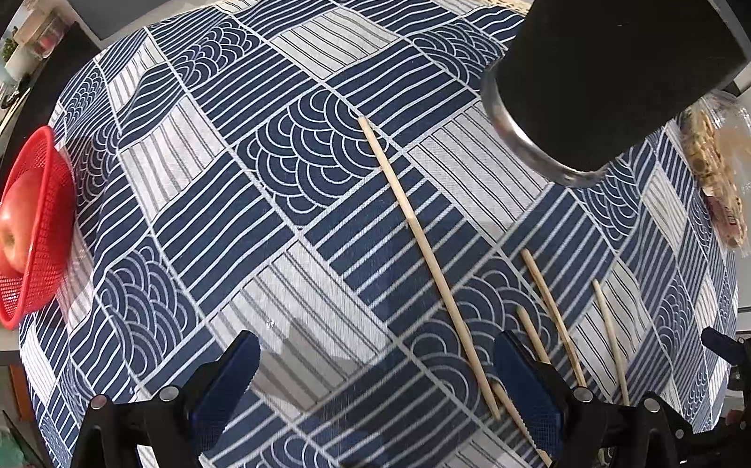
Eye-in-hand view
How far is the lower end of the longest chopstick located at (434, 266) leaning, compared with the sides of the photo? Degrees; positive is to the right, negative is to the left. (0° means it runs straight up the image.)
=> 24
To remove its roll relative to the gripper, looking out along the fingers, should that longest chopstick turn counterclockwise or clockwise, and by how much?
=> Turn it clockwise by 26°
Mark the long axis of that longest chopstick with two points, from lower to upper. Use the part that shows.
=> (496, 420) and (360, 116)
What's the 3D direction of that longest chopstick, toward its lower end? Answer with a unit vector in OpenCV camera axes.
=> (0.40, 0.90, -0.17)
